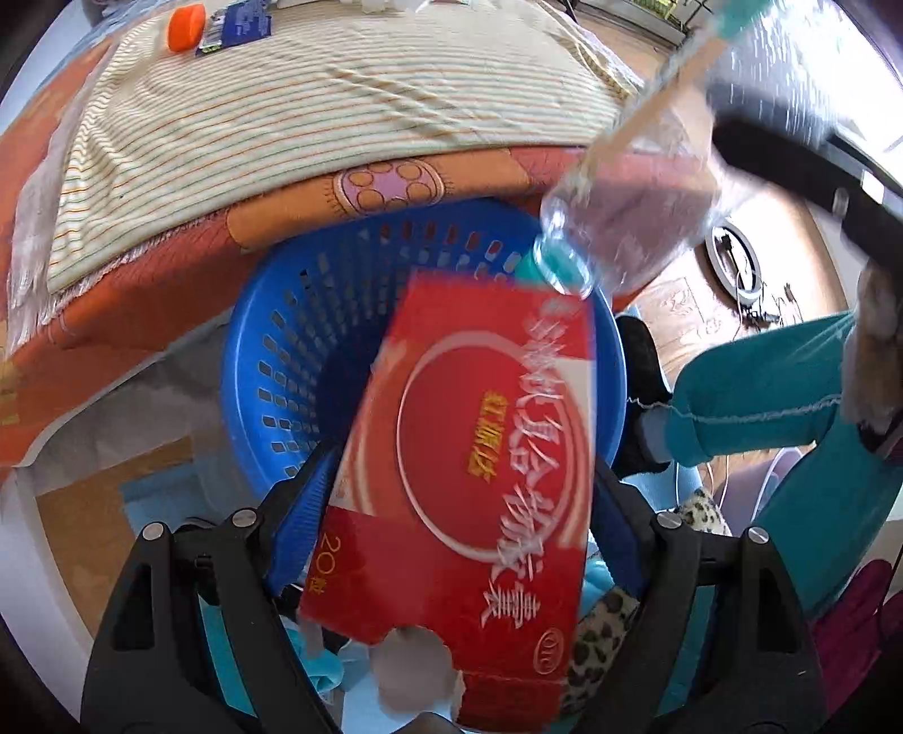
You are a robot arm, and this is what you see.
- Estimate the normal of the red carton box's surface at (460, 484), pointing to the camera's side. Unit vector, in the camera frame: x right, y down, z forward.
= [-0.08, -0.53, -0.85]
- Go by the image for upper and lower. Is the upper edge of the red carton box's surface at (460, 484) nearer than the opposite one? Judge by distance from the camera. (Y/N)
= N
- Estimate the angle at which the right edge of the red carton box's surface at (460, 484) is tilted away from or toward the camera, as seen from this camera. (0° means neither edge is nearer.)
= Toward by 3°
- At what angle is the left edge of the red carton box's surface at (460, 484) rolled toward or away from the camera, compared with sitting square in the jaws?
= Away by 5°
